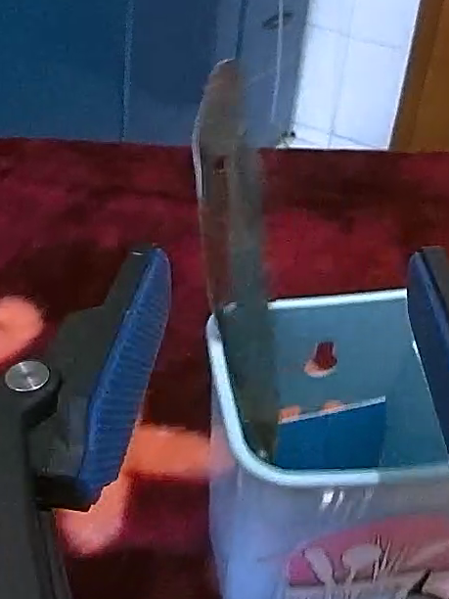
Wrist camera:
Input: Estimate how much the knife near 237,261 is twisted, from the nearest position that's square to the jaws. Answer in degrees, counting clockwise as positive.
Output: -6
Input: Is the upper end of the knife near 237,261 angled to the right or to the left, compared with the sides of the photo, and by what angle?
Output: 7 deg left
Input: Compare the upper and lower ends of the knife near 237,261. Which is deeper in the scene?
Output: lower
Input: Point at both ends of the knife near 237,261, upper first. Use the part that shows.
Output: 214,61 and 266,459
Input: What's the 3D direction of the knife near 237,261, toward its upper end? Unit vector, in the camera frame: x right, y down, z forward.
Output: (-0.12, -0.91, -0.39)
